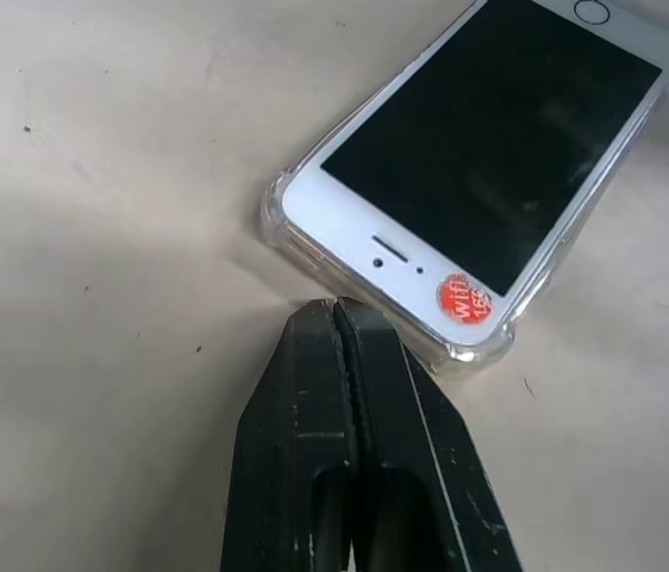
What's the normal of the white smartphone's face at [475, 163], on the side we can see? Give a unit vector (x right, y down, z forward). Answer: [0.16, -0.40, -0.90]
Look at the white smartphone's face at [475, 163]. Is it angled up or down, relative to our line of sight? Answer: up
